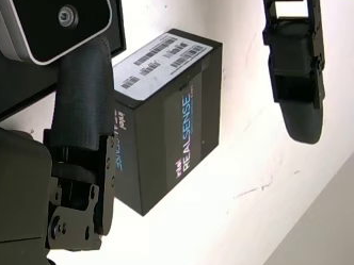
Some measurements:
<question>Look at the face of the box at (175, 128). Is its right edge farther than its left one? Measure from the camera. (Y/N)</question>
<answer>Y</answer>
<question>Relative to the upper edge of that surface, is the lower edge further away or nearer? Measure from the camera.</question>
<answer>further away</answer>
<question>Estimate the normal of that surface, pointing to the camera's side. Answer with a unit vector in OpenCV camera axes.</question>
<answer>x=0.77, y=0.36, z=-0.52</answer>
